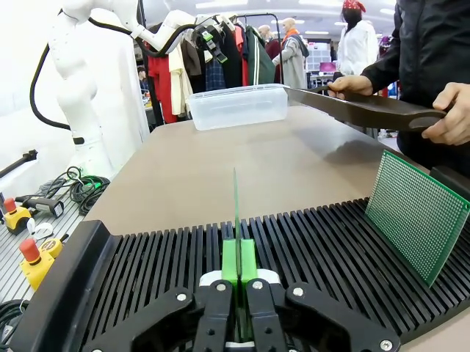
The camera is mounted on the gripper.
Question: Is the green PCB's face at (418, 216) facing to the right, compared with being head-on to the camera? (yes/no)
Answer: no

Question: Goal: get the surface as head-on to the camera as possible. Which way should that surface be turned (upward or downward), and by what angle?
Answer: 0 degrees

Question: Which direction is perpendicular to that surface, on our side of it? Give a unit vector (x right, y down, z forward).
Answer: [-0.99, -0.07, -0.14]

